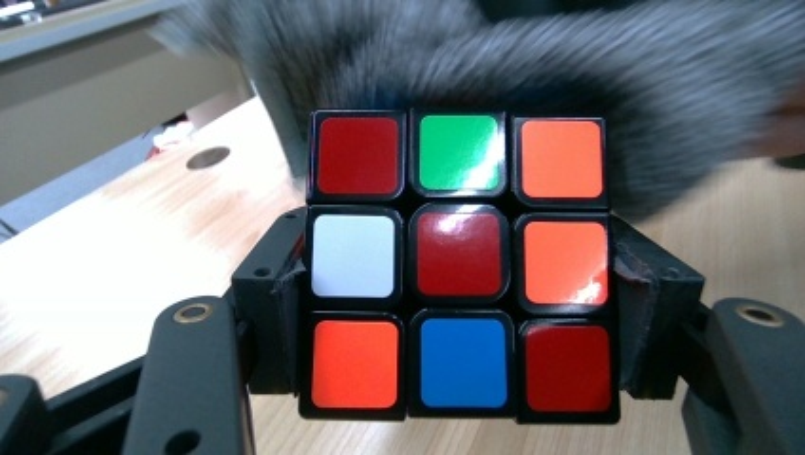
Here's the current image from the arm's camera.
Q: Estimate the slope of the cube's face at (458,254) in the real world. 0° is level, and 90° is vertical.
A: 43°
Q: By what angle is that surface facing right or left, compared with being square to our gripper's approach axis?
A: 6° left
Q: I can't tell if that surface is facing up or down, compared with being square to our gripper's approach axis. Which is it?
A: up
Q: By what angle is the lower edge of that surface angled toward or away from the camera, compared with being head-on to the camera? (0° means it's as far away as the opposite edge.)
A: 4° toward
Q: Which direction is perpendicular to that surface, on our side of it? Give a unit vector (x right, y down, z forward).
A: [-0.09, -0.14, -0.99]
